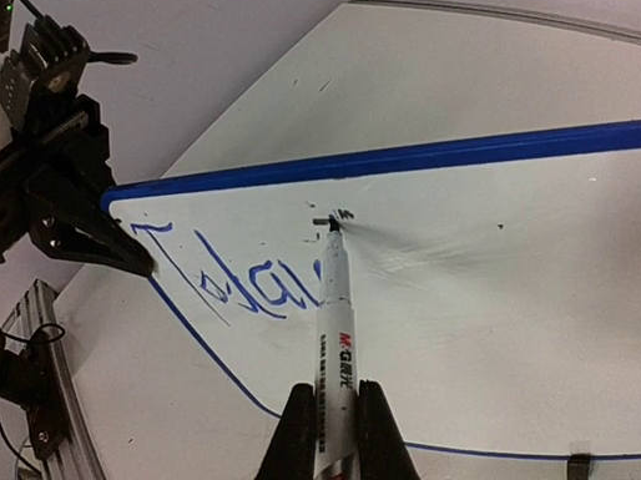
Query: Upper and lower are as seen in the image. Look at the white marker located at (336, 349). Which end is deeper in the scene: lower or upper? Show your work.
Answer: Ends: upper (336, 218); lower (336, 479)
Axis, lower to upper (right, down, forward): [0.03, -0.60, 0.80]
Result: upper
